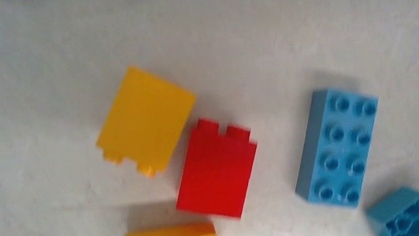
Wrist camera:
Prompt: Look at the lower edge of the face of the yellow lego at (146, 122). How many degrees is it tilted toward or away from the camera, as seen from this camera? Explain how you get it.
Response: Normal (right, down, forward): (0.09, 0.03, -1.00)
Result: 3 degrees away from the camera

